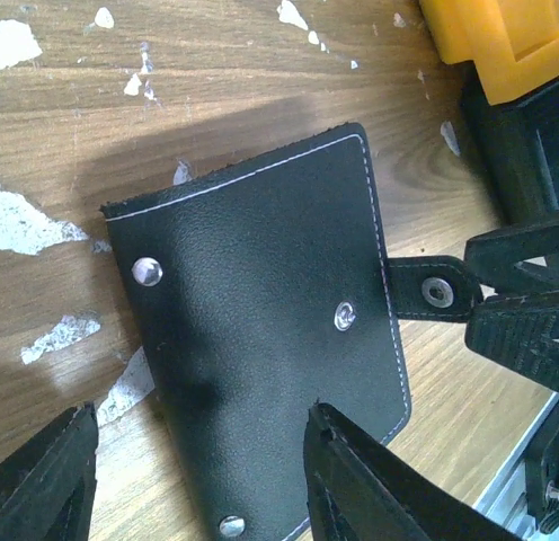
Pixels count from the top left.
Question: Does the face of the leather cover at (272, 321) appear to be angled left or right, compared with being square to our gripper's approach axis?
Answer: Right

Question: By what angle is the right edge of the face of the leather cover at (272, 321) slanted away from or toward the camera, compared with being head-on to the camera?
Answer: Away from the camera by 41°

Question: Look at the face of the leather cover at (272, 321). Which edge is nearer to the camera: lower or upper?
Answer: The upper edge

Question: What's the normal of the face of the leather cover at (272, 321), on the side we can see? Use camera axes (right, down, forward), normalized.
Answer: [0.65, 0.10, -0.75]

